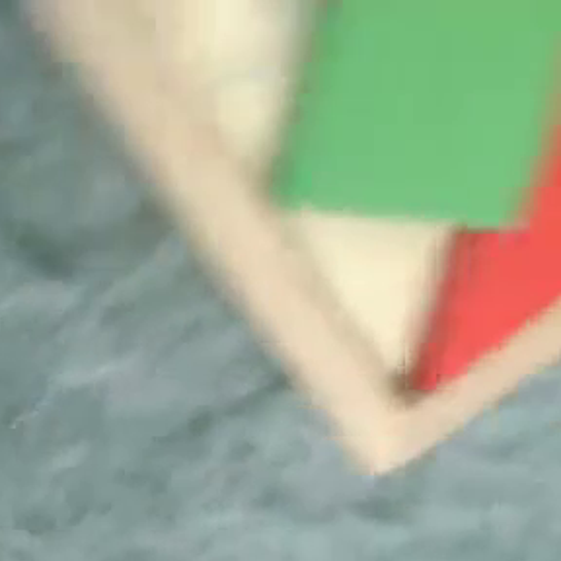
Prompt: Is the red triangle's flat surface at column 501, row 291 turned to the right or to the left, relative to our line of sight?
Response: Right

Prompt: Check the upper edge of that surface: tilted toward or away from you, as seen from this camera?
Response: Toward

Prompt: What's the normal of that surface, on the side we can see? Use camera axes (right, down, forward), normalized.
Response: x=0.36, y=0.23, z=-0.90

